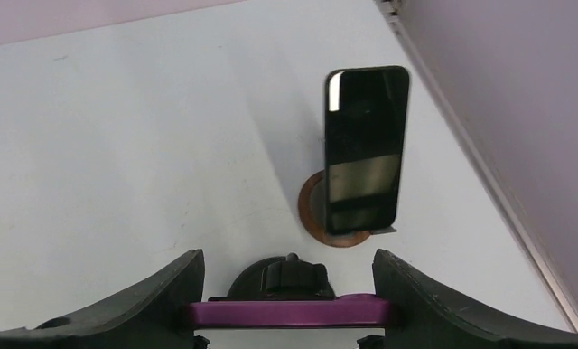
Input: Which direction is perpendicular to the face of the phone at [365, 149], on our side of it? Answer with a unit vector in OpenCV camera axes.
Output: x=0.15, y=0.34, z=-0.93
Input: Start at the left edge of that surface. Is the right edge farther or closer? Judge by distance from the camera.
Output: Farther.
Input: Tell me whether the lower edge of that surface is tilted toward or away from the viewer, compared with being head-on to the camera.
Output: Away.
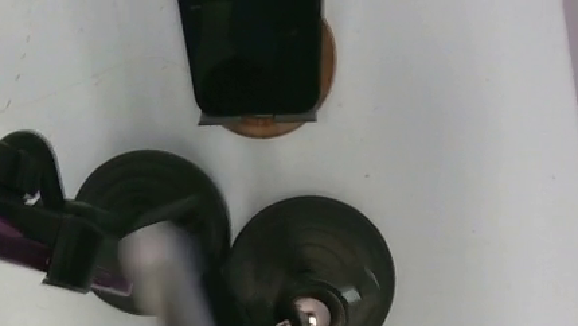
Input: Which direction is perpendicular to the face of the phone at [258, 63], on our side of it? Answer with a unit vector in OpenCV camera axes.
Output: x=-0.02, y=0.59, z=-0.80
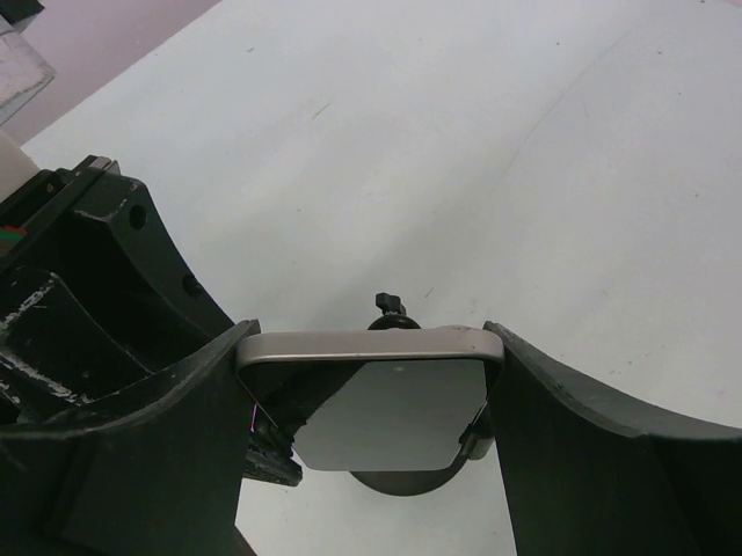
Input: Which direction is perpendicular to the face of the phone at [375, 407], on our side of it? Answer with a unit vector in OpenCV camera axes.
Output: x=0.01, y=0.80, z=-0.60
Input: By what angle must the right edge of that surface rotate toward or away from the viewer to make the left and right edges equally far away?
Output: Turn it 3 degrees toward the viewer.
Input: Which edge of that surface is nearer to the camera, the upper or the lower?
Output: Upper.
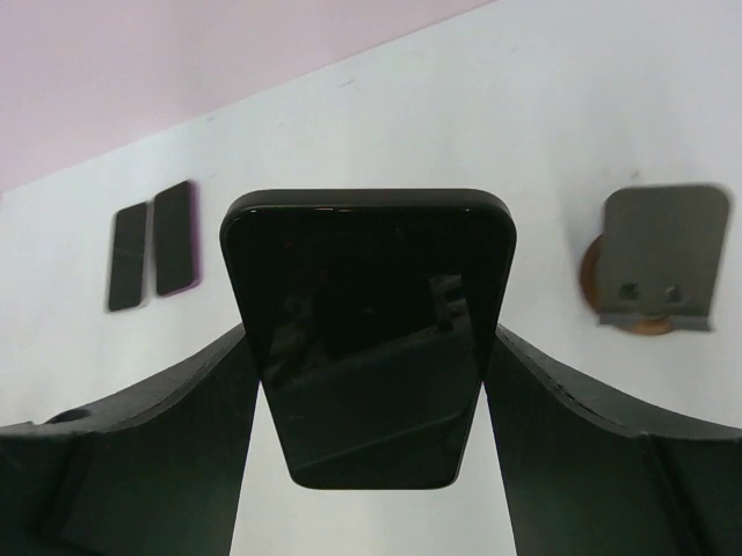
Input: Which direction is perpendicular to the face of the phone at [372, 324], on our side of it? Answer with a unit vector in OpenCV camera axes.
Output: x=-0.01, y=0.62, z=-0.78
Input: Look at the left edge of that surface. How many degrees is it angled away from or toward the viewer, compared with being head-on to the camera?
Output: 0 degrees.
